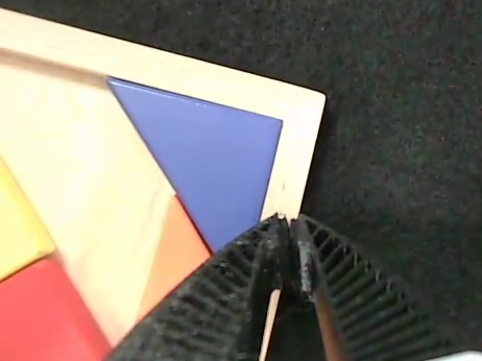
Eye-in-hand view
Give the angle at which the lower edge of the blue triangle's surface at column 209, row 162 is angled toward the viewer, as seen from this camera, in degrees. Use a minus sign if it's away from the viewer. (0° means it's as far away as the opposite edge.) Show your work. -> Normal (right, down, forward): (-0.10, 0.01, -1.00)
Result: 2
